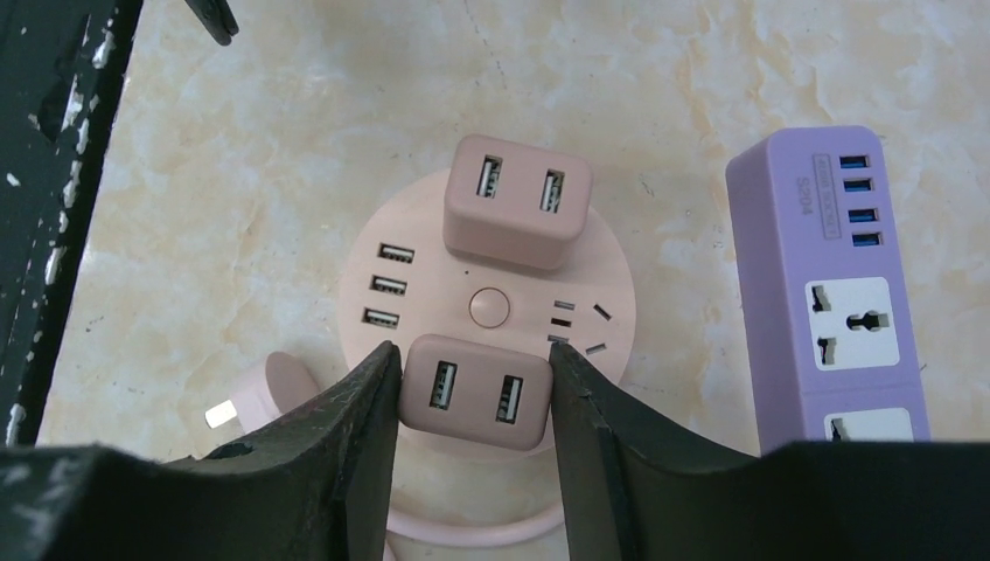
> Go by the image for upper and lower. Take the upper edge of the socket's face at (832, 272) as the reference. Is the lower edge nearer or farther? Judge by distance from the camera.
nearer
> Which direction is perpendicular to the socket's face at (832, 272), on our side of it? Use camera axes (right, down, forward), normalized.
(0.06, -0.13, -0.99)
